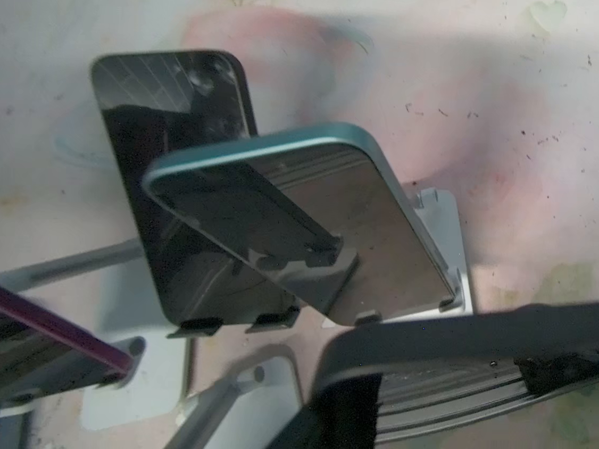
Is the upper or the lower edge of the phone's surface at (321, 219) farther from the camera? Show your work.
Normal (right, down, forward): [-0.15, 0.86, -0.50]
Result: lower
